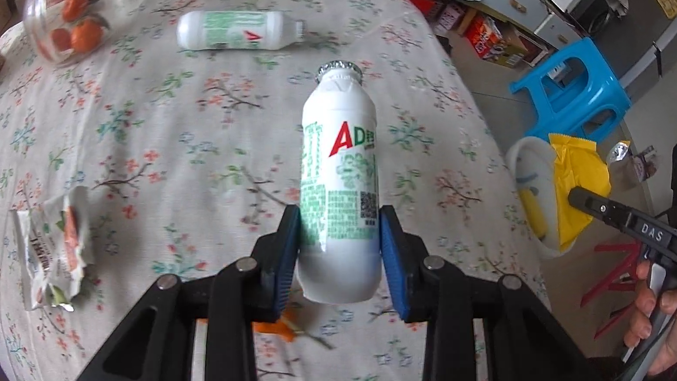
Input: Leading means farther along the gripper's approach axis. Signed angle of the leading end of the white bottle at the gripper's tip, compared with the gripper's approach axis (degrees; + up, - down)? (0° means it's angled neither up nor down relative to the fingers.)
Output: 53
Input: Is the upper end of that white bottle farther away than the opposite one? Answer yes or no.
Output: yes
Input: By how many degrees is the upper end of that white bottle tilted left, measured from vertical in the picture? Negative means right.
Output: 1
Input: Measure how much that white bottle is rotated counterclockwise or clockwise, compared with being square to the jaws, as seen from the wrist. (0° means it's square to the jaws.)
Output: 1° counterclockwise
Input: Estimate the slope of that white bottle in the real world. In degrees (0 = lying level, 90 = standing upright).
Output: 6°
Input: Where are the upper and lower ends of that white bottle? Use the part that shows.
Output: (336, 61) and (340, 303)
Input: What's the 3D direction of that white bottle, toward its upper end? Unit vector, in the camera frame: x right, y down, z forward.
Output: (-0.02, -0.98, 0.21)
